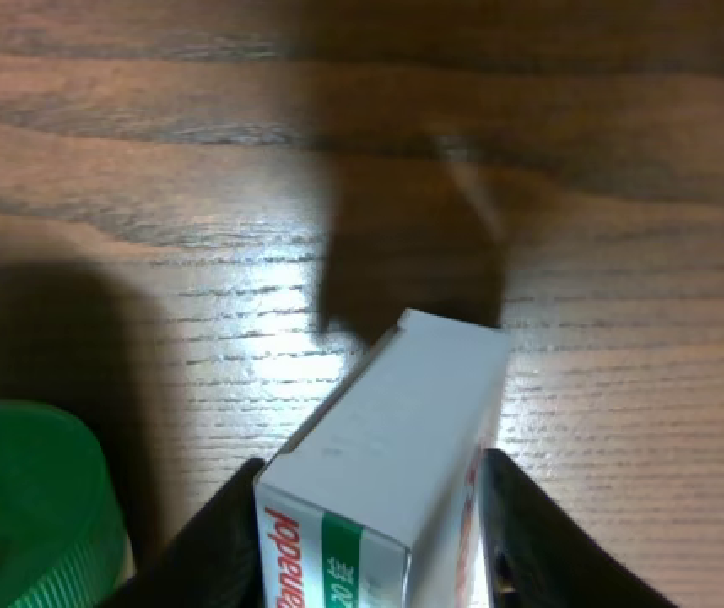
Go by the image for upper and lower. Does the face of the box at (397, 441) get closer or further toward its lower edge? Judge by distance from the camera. closer
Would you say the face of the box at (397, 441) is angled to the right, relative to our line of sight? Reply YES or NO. YES
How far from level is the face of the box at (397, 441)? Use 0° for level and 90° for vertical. 84 degrees
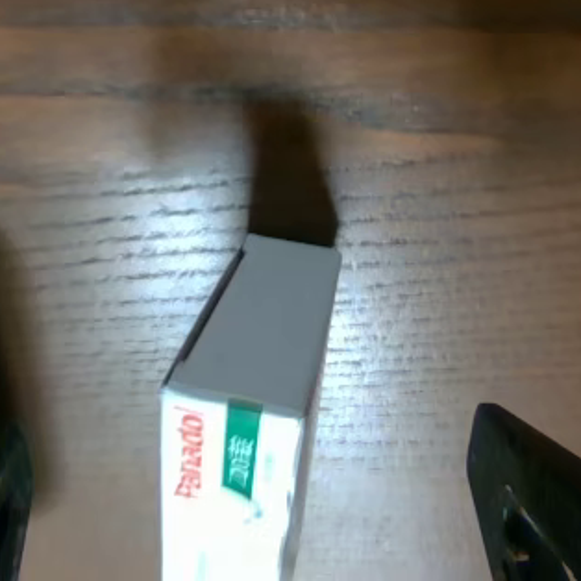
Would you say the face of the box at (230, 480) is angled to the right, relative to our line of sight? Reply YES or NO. NO
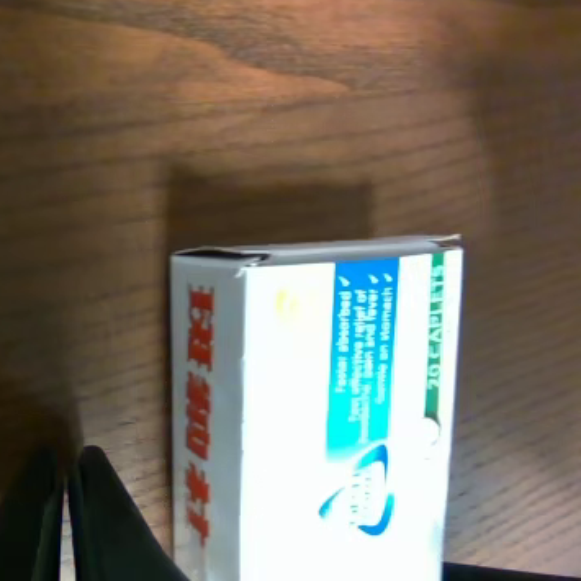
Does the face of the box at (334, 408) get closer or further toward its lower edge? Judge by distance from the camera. further
